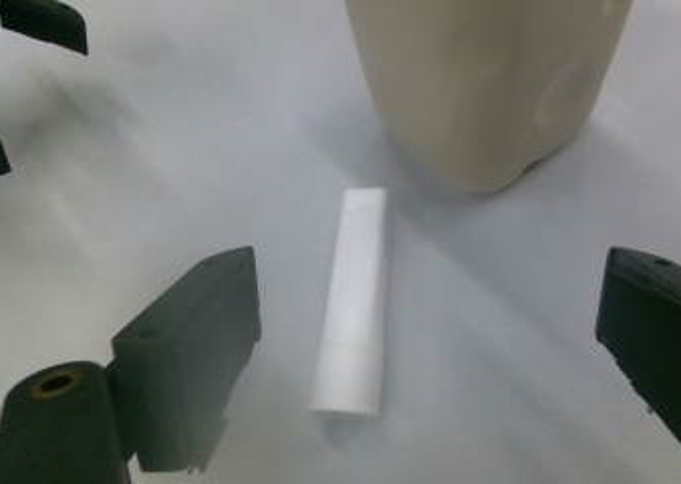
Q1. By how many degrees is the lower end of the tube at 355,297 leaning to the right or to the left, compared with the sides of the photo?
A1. 7 degrees left

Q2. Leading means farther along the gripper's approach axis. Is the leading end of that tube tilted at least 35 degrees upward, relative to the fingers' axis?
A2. yes

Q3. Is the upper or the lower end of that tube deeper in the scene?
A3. upper

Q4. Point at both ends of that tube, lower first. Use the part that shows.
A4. 341,415 and 369,186

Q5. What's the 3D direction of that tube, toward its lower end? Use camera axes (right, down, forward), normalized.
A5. x=-0.13, y=0.88, z=-0.47

